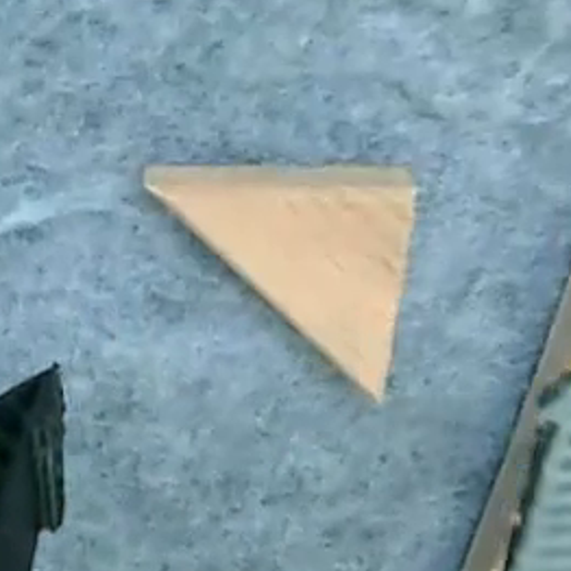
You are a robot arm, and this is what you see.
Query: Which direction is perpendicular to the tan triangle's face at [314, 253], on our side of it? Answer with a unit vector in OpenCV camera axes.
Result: (0.14, 0.50, -0.86)
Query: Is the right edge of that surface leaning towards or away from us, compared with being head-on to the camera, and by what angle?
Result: 11° away
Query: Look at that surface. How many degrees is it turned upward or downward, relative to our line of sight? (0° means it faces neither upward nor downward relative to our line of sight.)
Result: 28° down
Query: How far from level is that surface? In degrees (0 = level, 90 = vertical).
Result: 3°
